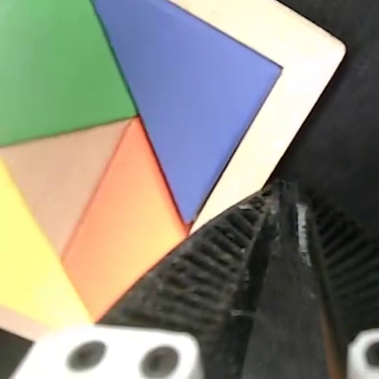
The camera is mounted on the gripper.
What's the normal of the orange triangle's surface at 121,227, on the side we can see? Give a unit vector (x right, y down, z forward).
[-0.23, 0.48, -0.85]
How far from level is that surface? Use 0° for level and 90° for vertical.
1°.
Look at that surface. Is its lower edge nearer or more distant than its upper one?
More distant.
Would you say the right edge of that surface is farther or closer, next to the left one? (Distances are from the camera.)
Closer.
